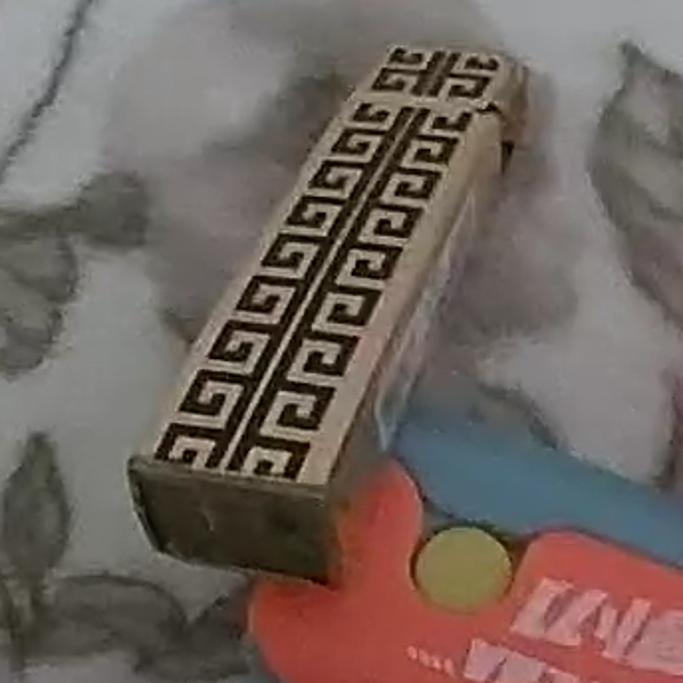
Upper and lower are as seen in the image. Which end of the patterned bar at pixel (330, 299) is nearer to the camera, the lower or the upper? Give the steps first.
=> Ends: upper (475, 36); lower (202, 571)
Axis, lower to upper (right, down, forward): (0.31, -0.68, 0.66)
Result: the lower end
